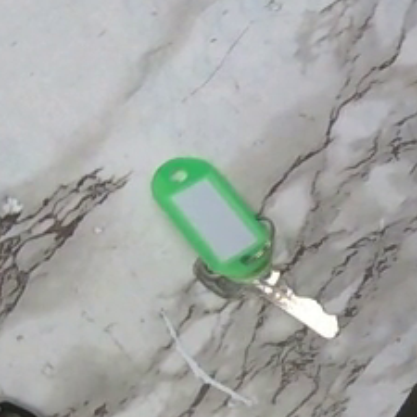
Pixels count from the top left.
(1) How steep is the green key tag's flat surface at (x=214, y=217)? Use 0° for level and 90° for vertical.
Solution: 13 deg.
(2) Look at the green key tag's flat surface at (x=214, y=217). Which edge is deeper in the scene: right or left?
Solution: Left.
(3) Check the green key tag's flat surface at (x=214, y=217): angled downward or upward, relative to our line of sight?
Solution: Up.
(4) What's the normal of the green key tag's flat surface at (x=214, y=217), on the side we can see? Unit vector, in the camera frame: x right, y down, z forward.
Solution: [-0.16, -0.47, -0.87]
